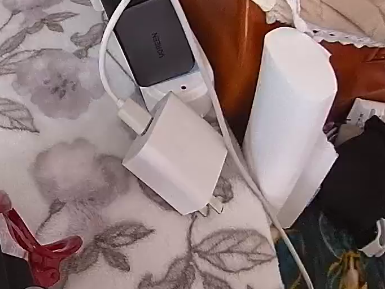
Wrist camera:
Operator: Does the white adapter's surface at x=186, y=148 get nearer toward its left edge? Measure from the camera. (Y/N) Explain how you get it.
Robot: Normal (right, down, forward): x=0.59, y=-0.34, z=-0.73
Result: Y
